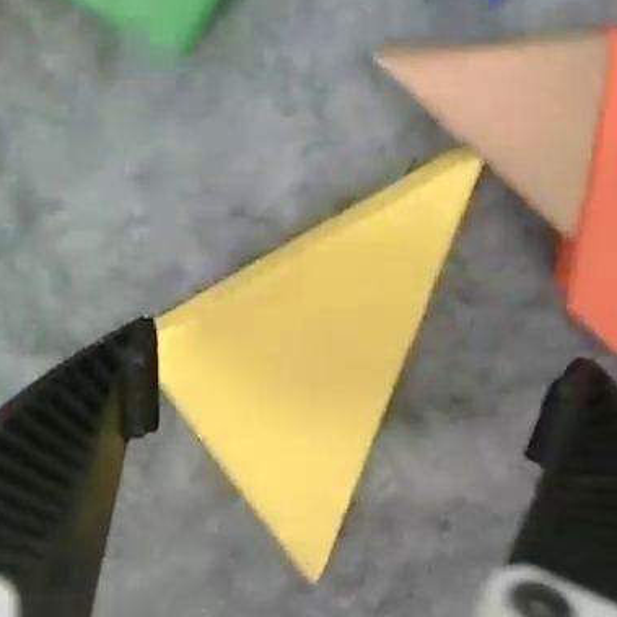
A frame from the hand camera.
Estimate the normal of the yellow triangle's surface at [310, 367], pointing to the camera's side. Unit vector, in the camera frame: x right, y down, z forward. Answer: [0.15, 0.51, -0.84]
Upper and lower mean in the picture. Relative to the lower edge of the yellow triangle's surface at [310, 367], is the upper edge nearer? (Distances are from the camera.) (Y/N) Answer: Y
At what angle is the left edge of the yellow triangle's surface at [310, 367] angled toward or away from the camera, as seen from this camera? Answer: toward the camera by 11 degrees
